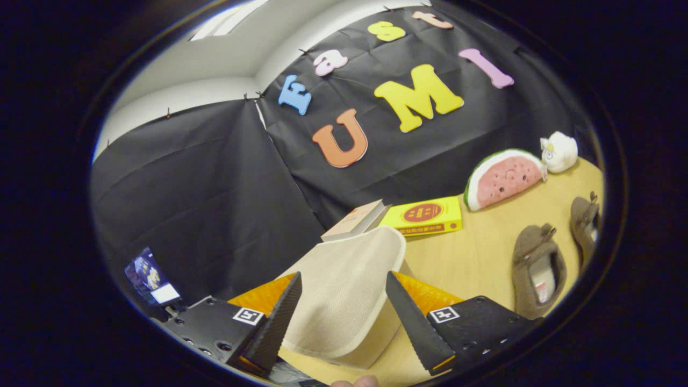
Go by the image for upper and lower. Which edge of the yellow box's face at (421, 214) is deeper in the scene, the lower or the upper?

the upper edge

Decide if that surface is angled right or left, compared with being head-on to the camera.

left

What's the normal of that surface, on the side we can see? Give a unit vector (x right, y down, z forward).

[-0.38, -0.90, -0.22]

